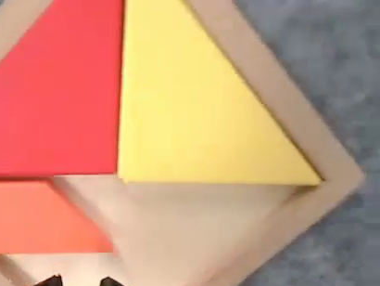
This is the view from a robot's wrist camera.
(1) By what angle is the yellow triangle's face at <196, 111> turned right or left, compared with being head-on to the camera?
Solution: 15 degrees right
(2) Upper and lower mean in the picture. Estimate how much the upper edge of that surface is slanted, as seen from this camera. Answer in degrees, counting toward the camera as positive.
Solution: 4
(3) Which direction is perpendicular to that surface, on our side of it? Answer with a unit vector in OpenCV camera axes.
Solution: [0.25, 0.13, -0.96]
